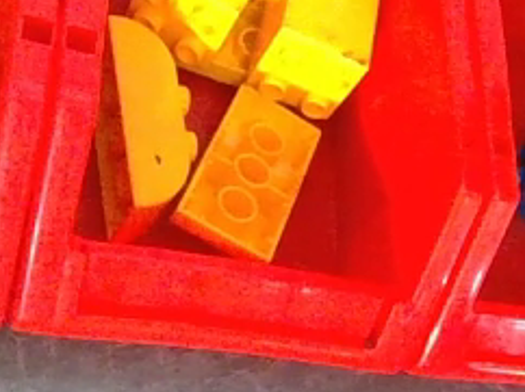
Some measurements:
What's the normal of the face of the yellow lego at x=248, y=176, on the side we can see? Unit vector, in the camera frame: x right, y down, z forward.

[0.43, -0.51, -0.74]

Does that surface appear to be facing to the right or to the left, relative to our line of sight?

Right

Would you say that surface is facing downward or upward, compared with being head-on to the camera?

Up

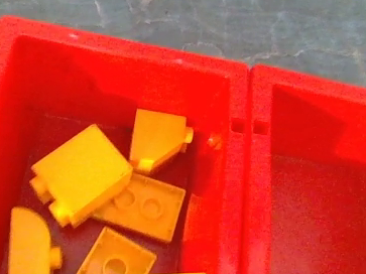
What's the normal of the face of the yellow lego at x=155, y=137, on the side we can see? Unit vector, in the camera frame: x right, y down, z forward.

[0.15, -0.35, -0.92]

